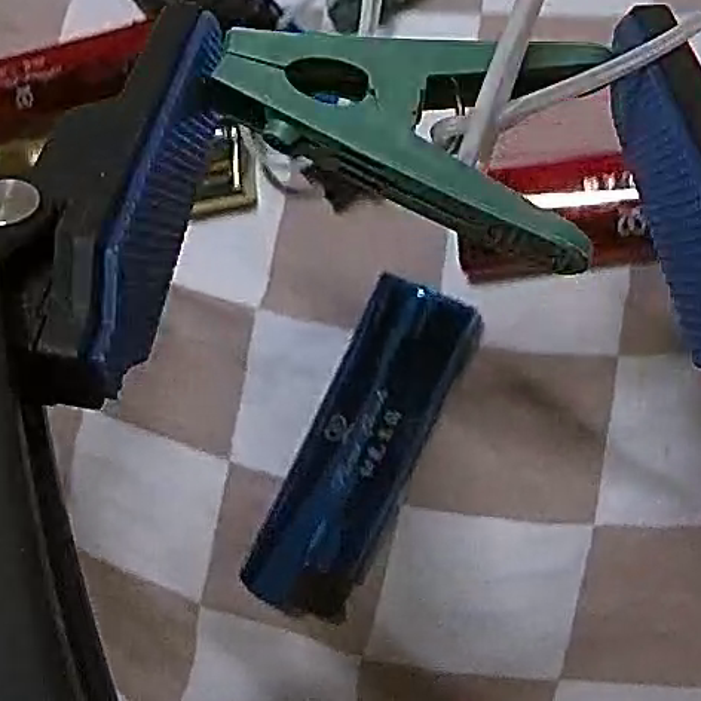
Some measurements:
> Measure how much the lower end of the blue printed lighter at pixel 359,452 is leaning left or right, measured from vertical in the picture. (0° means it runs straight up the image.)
25 degrees left
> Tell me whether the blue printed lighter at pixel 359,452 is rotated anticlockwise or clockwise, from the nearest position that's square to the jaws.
clockwise
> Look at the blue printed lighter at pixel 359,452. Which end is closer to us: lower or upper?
the upper end
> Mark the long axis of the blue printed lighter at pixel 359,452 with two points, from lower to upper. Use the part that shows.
280,609 and 433,289
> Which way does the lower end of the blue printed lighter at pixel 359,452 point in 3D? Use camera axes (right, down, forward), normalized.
[-0.39, 0.91, 0.11]
